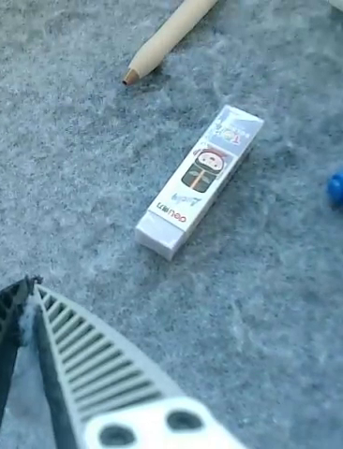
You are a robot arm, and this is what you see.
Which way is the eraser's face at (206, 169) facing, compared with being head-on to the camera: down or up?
Up
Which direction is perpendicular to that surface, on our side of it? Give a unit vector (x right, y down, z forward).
[0.08, -0.32, -0.94]
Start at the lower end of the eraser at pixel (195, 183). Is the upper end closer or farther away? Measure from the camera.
Farther away
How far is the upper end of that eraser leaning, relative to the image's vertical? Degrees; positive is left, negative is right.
-34
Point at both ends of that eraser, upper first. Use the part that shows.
(244, 110) and (151, 249)
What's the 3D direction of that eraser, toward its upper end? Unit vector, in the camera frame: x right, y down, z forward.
[0.52, -0.81, 0.29]
